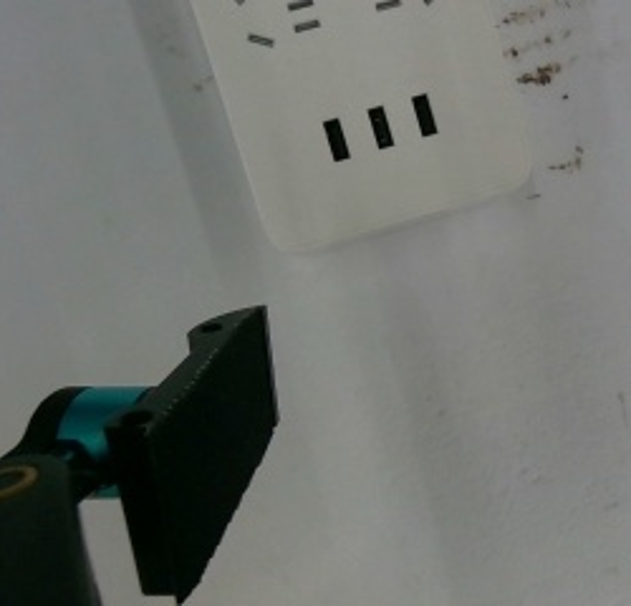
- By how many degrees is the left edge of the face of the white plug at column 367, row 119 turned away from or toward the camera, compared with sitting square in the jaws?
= toward by 4°
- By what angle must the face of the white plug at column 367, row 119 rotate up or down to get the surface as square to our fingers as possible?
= turn it down by 13°
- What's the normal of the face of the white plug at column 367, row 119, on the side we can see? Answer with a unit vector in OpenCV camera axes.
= (-0.12, 0.07, -0.99)
